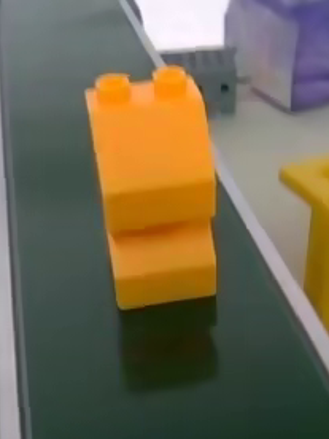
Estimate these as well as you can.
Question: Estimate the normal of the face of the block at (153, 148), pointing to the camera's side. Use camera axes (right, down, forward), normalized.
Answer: x=0.08, y=-0.06, z=-0.99

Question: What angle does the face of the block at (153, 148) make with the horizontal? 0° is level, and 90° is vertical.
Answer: 57°

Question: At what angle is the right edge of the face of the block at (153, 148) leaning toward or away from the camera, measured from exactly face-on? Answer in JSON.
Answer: {"direction": "away", "degrees": 4}

